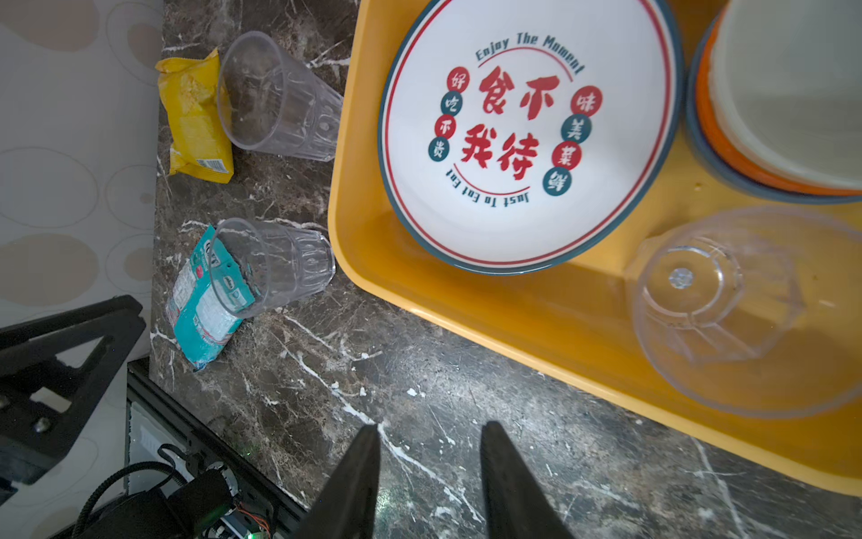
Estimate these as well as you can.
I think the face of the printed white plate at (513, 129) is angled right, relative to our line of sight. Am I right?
No
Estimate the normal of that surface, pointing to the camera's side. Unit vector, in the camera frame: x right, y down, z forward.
x=-0.45, y=0.07, z=-0.89
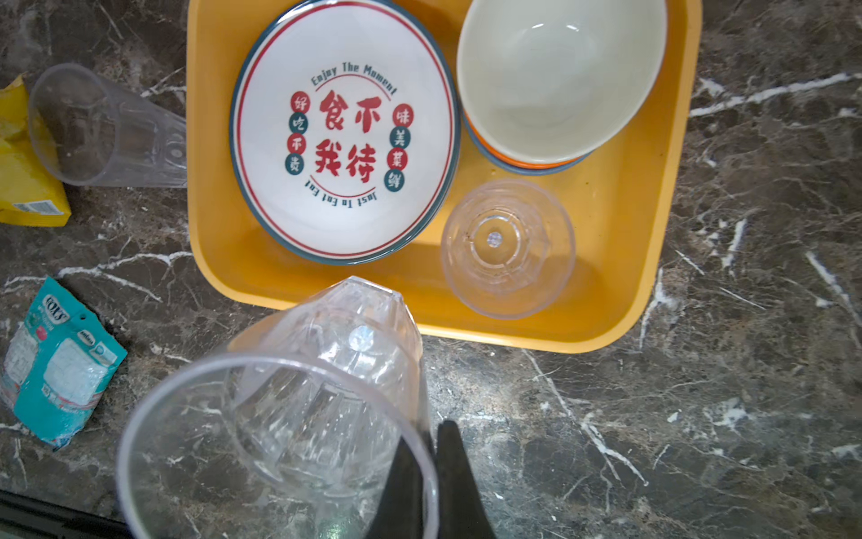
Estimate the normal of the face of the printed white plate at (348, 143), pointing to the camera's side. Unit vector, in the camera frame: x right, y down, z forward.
x=-0.18, y=0.11, z=-0.98
